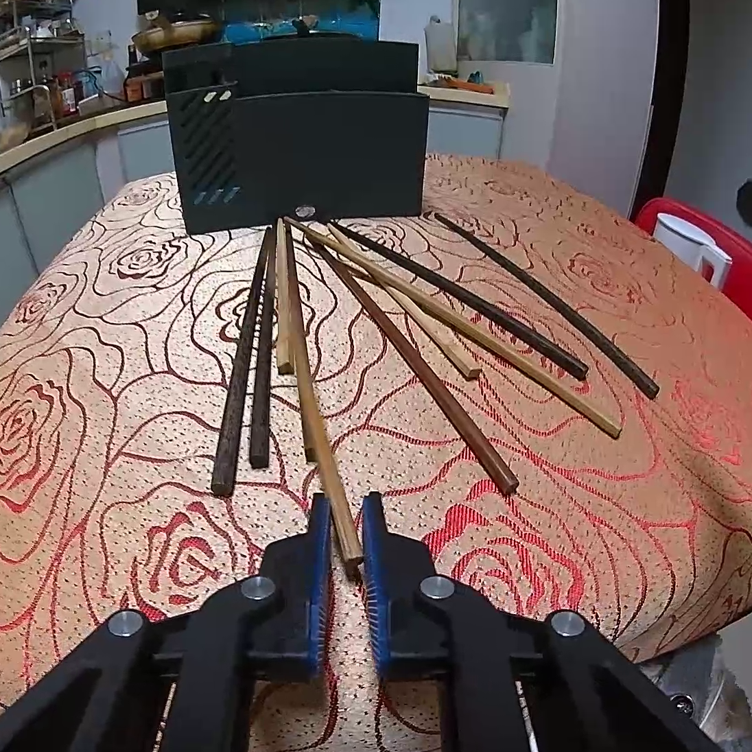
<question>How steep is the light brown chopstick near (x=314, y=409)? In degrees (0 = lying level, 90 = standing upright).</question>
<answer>0°.</answer>
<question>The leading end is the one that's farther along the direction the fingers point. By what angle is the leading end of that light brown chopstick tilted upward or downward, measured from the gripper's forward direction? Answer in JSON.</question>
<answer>{"direction": "up", "degrees": 29}</answer>
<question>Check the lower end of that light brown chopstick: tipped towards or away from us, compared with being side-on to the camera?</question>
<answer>Towards.</answer>
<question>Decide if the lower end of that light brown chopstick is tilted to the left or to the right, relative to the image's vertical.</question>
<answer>Right.</answer>
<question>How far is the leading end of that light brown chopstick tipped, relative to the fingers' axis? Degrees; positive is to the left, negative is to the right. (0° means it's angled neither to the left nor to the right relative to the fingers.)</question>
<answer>12</answer>
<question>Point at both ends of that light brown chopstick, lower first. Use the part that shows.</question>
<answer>(x=350, y=574) and (x=281, y=243)</answer>
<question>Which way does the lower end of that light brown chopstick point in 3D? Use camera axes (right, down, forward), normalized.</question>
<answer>x=0.25, y=0.64, z=-0.73</answer>
